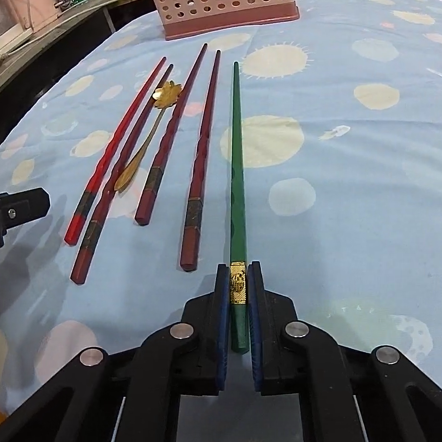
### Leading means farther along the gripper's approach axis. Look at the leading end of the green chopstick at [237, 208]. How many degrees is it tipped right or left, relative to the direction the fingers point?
left by 1 deg

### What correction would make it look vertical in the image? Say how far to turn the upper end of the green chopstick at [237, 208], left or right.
turn it right by 1 deg

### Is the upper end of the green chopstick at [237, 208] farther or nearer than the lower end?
farther

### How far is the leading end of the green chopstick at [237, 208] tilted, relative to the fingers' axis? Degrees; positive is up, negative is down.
35

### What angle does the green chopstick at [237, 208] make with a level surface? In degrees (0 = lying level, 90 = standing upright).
3 deg

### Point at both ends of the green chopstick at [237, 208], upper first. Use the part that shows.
[235, 62] and [239, 354]

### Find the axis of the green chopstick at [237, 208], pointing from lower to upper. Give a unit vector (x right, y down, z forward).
[0.03, -0.80, 0.60]

